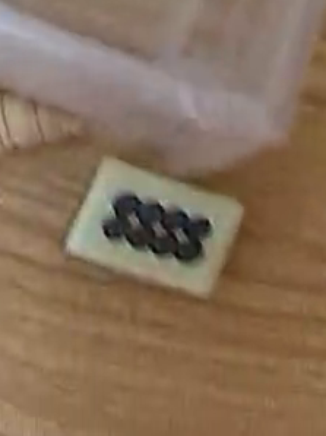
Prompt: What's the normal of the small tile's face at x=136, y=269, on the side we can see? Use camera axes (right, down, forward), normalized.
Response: x=0.17, y=-0.05, z=-0.98

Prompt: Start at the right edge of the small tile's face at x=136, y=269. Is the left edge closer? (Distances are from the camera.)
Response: Yes

